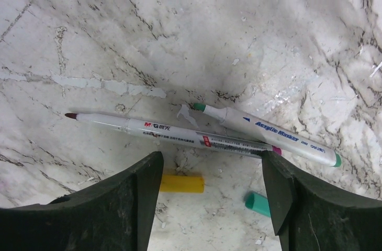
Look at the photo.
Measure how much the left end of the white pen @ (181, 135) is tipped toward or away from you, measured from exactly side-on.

away by 2°

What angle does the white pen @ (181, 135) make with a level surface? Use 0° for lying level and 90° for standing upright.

4°

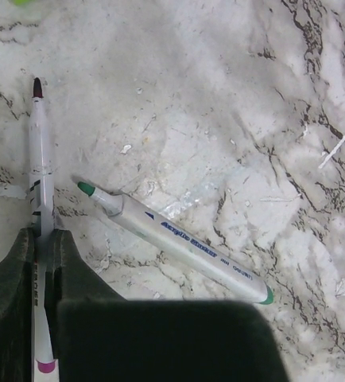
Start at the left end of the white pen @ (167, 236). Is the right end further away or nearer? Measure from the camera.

further away

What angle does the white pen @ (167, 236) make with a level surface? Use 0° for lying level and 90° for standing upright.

3°

